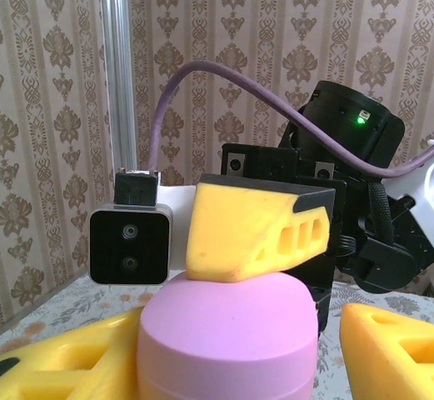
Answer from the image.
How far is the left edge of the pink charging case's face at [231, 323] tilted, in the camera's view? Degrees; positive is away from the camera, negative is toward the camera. -8
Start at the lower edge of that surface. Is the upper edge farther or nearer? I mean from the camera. Farther.
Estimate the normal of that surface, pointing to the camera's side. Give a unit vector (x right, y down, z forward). (0.07, -0.97, -0.23)
